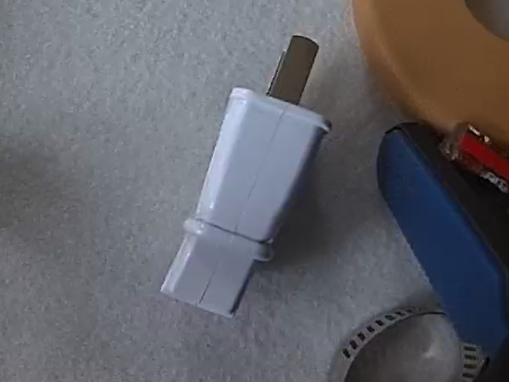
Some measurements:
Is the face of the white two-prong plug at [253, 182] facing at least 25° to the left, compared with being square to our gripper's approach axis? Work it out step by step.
Normal (right, down, forward): x=-0.05, y=0.45, z=-0.89
Fingers: x=-0.18, y=-0.62, z=0.77
Result: No
